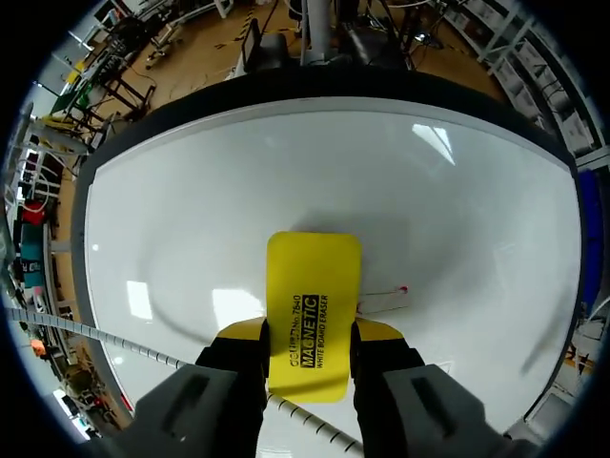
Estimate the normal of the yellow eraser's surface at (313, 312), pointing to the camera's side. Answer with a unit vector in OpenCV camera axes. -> x=-0.01, y=-0.14, z=-0.99
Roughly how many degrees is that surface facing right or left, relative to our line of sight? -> right by 2 degrees
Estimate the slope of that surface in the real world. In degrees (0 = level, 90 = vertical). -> 6 degrees
